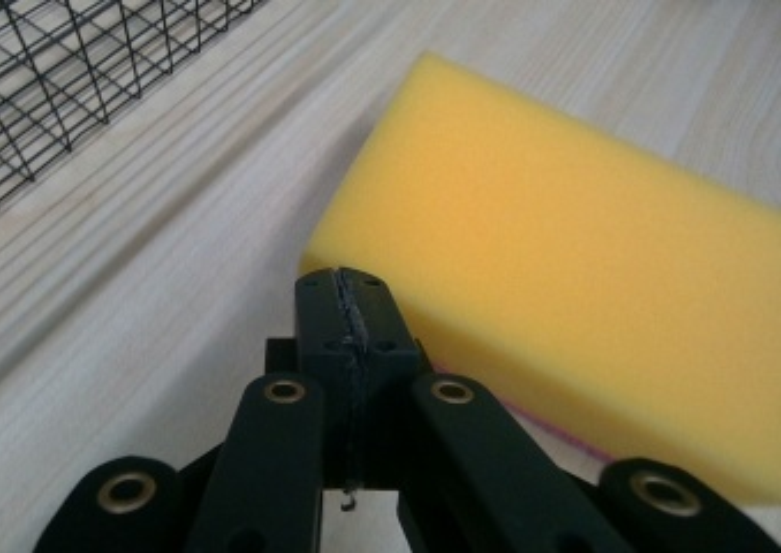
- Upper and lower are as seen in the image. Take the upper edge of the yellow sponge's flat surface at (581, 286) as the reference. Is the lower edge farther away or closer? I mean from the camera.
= closer
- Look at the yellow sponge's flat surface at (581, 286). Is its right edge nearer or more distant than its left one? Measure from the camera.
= more distant
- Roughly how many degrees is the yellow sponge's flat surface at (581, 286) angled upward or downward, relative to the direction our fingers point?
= up by 41 deg
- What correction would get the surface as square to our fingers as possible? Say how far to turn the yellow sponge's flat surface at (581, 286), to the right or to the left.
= turn it left by 3 deg
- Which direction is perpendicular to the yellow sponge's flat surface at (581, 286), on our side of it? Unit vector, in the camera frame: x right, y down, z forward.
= [0.22, -0.39, -0.89]
